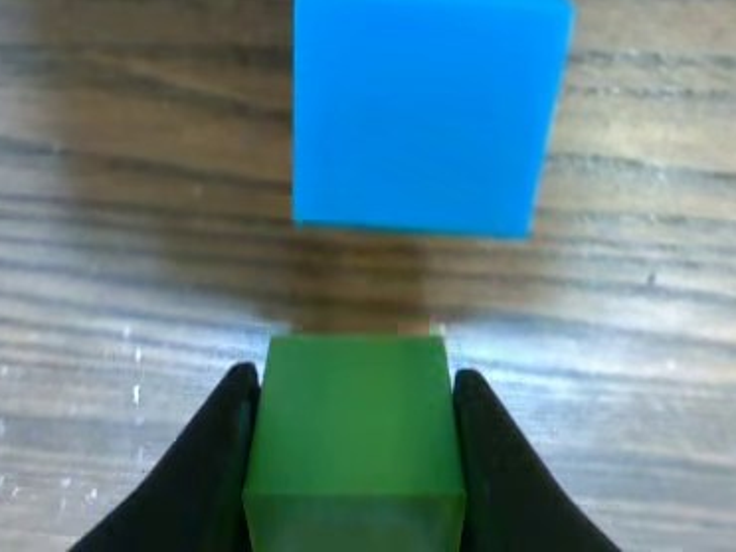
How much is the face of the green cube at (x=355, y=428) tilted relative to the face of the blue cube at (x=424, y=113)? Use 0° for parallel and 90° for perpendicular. 78 deg.
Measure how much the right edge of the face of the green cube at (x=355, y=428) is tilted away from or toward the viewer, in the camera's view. 1 deg toward.
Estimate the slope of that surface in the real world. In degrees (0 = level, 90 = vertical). 82 deg.
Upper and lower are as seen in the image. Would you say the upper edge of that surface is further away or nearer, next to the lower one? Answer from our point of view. Further away.
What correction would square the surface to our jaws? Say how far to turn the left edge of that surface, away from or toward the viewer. Turn it 1 deg toward the viewer.
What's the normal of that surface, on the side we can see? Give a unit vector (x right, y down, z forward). [0.00, -0.73, -0.69]
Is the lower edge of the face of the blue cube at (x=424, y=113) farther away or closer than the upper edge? Farther away.
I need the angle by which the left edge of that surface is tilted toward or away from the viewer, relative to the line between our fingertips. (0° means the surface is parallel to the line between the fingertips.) 4 deg away.
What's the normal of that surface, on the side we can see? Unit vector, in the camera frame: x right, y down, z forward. [-0.08, 0.52, -0.85]
